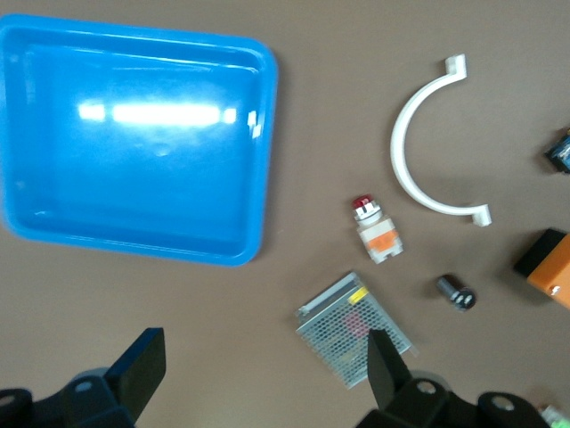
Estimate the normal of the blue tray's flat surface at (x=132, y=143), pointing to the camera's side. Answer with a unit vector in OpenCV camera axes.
x=-0.06, y=0.21, z=-0.98
